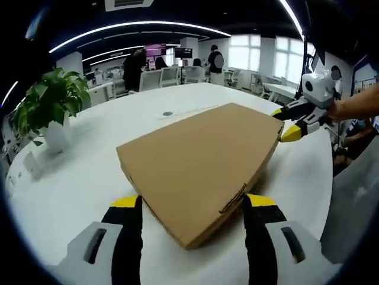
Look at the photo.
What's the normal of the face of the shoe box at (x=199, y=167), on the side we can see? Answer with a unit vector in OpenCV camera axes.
x=-0.01, y=-0.80, z=-0.60
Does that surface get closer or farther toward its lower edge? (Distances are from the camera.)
Closer.
